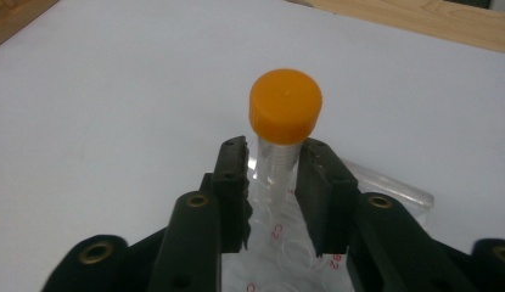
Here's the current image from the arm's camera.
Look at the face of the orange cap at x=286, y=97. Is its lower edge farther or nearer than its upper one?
nearer
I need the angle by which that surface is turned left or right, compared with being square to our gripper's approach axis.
left by 4°
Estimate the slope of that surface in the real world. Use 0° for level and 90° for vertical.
5°
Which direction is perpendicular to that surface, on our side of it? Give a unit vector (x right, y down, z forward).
(-0.03, -0.39, -0.92)
